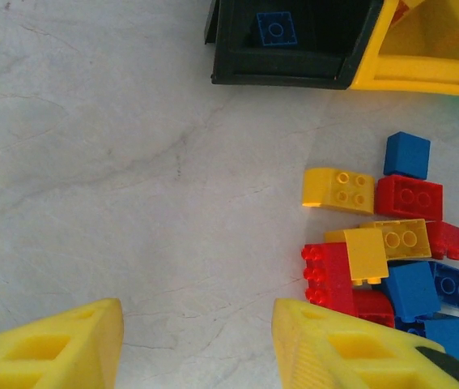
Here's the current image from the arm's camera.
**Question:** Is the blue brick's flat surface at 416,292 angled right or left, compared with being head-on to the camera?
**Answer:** Right

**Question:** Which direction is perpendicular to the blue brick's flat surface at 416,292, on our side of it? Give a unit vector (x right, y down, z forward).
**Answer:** [0.24, -0.19, -0.95]

